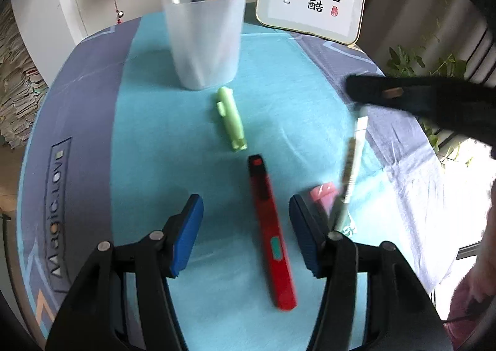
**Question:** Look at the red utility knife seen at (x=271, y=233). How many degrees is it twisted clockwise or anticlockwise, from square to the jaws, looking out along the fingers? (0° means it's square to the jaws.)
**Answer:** anticlockwise by 14°

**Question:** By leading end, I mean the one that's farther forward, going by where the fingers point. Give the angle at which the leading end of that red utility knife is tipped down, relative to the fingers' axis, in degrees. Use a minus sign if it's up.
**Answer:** -50

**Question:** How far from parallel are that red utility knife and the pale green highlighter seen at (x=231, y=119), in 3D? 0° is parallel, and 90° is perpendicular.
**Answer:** 8°

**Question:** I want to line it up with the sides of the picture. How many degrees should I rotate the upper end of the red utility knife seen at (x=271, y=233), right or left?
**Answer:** turn it right by 12°

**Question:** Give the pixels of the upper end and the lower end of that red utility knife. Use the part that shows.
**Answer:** (x=253, y=155) and (x=287, y=310)

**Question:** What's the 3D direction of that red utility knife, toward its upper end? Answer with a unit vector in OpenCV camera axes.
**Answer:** x=-0.19, y=-0.94, z=0.29

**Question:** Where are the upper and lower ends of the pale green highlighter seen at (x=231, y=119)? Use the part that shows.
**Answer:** (x=221, y=87) and (x=241, y=150)

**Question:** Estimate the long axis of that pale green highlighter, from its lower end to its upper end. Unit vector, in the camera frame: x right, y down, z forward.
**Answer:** x=-0.30, y=-0.93, z=0.22

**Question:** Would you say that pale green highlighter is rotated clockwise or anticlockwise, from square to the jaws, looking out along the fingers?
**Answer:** anticlockwise

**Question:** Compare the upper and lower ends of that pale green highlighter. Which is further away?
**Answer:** the upper end

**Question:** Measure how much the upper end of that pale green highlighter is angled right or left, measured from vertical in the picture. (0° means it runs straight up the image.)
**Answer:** left by 18°

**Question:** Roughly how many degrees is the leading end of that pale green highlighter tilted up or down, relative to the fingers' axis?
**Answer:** up by 53°

